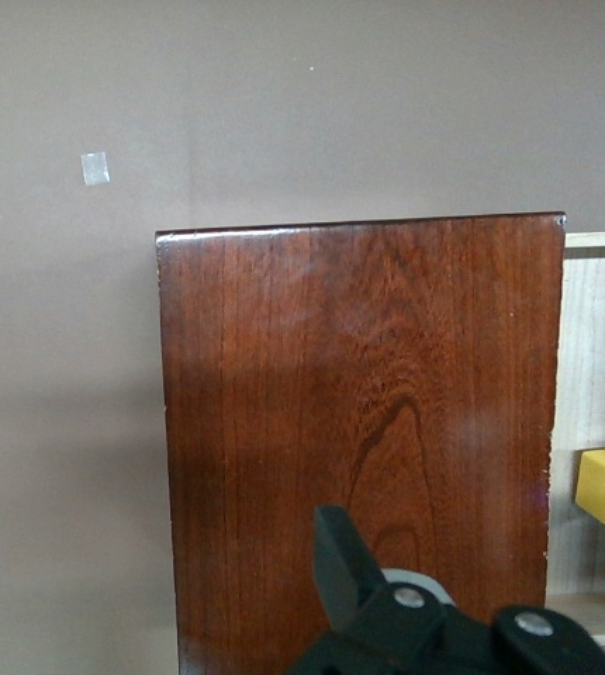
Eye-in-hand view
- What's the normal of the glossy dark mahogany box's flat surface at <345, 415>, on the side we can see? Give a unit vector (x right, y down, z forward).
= x=0.26, y=0.13, z=-0.96
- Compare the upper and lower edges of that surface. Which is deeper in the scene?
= Lower
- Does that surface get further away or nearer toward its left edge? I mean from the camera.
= Nearer
